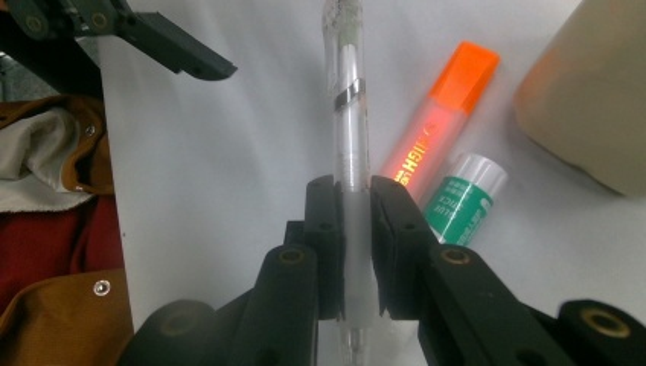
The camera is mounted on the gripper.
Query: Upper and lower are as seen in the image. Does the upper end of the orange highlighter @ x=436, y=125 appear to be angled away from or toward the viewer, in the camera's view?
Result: Away.
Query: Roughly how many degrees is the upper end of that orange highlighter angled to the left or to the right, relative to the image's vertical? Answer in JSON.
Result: {"direction": "right", "degrees": 31}
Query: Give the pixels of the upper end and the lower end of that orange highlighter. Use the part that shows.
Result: x=482, y=47 and x=396, y=192
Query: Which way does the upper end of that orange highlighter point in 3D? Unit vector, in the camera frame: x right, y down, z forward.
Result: x=0.53, y=-0.83, z=0.15
